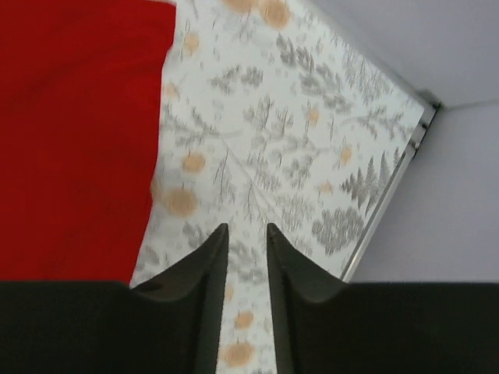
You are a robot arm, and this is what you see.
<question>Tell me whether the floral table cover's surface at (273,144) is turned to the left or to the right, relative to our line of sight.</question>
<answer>Right</answer>
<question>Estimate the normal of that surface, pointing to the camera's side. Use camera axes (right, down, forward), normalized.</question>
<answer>x=0.32, y=0.11, z=-0.94</answer>
